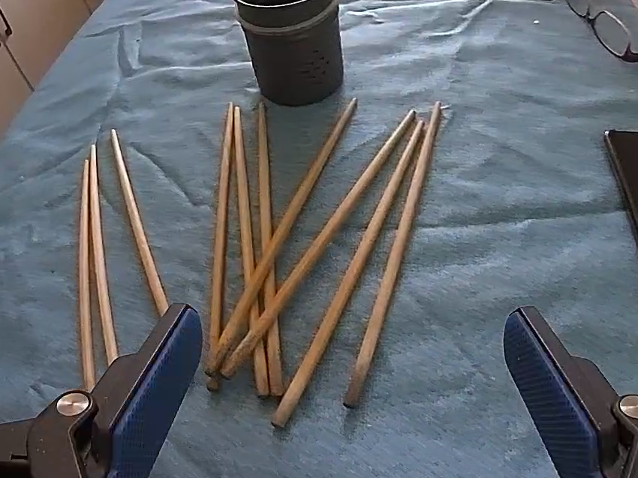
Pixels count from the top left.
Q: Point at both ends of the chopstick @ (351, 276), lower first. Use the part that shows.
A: (277, 427) and (422, 122)
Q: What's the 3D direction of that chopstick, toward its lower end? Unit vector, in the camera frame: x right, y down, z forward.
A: [-0.43, 0.79, -0.44]
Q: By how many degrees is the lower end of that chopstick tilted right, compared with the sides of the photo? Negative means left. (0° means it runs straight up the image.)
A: -26
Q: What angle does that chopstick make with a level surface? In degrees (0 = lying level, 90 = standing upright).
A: 2 degrees
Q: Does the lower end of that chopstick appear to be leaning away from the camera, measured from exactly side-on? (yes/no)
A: No
